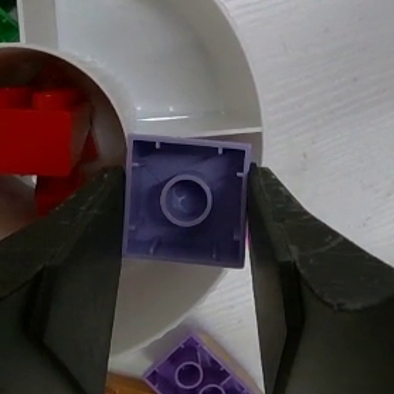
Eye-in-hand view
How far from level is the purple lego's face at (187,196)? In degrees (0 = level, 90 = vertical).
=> 11°
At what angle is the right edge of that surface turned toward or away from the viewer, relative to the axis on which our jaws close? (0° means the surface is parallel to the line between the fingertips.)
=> 2° toward
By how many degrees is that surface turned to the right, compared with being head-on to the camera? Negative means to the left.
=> -4
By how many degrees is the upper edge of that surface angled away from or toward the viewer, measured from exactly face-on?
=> 6° toward
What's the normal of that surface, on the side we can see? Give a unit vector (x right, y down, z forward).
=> [-0.05, 0.10, -0.99]
